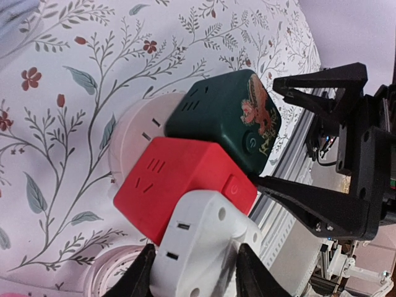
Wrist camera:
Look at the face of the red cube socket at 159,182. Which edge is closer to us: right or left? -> the right edge
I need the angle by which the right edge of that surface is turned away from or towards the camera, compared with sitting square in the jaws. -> towards the camera by 35 degrees
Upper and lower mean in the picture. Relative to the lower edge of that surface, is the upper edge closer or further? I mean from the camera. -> further
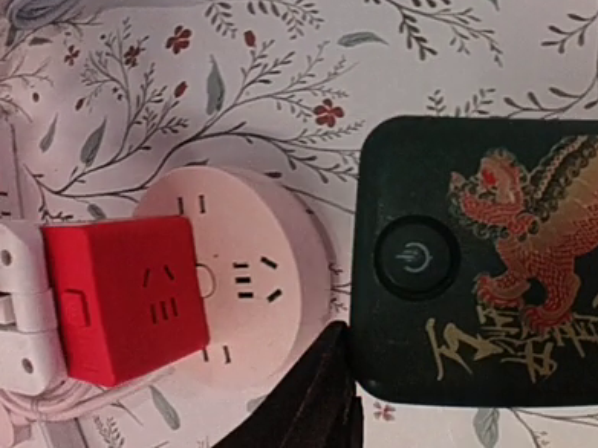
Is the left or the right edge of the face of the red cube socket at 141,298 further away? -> the right edge
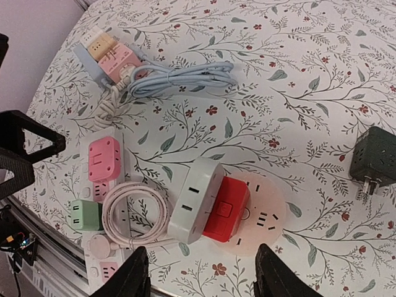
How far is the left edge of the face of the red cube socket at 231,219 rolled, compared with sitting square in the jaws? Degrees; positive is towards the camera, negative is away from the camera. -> -12
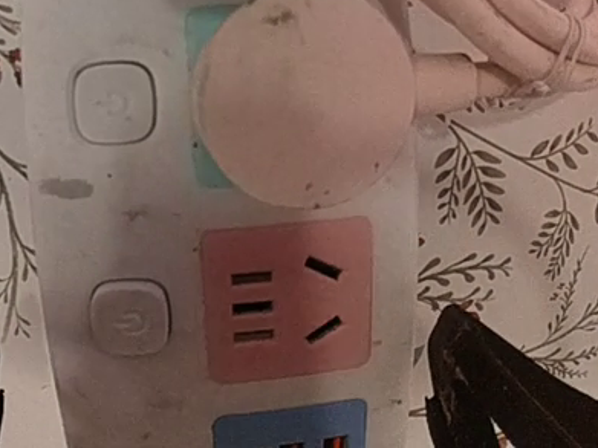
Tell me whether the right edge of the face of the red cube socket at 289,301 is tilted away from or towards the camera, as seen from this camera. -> away from the camera
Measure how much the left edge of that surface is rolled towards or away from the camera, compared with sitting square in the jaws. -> towards the camera by 4 degrees
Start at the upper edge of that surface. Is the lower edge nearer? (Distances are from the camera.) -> no
